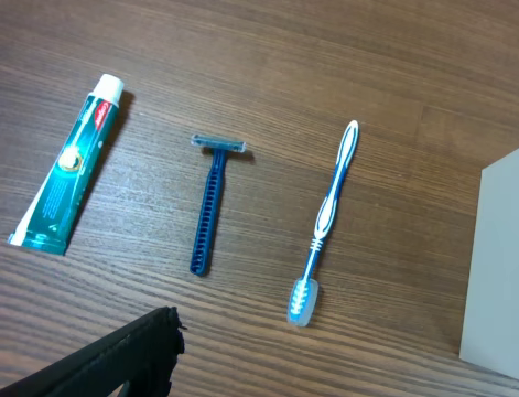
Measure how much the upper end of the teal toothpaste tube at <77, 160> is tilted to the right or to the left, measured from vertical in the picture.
right by 24°

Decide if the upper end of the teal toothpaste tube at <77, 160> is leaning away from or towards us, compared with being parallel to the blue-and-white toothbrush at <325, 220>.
towards

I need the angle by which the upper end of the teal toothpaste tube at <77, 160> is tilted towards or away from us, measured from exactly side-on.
away by 4°

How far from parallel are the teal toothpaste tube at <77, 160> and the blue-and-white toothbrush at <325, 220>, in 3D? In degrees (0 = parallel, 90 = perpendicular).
13°

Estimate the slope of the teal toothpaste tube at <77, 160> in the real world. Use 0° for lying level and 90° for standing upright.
6°

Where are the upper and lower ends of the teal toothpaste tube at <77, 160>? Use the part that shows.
<115, 77> and <36, 250>

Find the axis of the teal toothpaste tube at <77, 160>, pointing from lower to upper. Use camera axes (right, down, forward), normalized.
(0.31, -0.94, 0.13)

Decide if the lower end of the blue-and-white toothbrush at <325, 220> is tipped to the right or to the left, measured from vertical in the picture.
left

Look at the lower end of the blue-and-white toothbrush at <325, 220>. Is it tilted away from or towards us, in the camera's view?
towards

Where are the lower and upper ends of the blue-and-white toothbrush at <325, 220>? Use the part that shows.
<293, 324> and <355, 121>

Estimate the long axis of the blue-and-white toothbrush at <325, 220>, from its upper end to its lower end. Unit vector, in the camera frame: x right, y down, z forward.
(-0.34, 0.88, -0.33)

